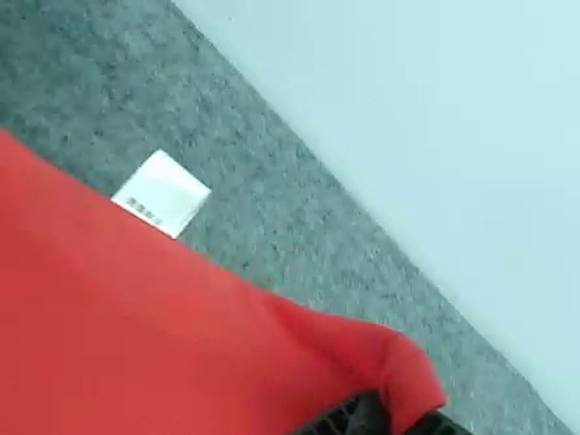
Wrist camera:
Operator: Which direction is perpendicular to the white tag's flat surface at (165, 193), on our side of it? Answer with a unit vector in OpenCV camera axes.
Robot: [0.47, -0.44, -0.77]
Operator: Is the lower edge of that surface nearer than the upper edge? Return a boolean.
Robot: true
